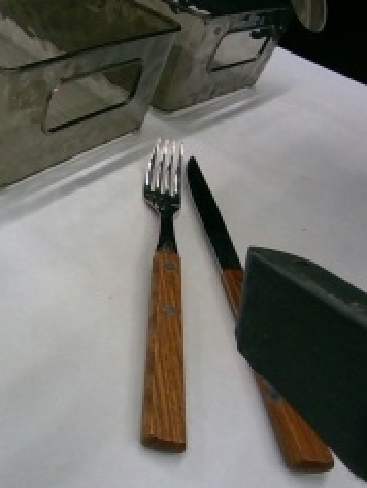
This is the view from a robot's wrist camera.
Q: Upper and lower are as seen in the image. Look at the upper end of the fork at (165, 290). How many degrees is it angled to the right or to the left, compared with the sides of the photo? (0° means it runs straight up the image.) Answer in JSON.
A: {"direction": "none", "degrees": 0}
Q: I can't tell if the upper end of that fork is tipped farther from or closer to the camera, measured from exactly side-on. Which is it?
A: Farther.
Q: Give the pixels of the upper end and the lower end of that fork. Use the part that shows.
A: (165, 140) and (164, 450)
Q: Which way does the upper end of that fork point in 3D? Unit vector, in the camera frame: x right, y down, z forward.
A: x=-0.03, y=-0.65, z=0.76
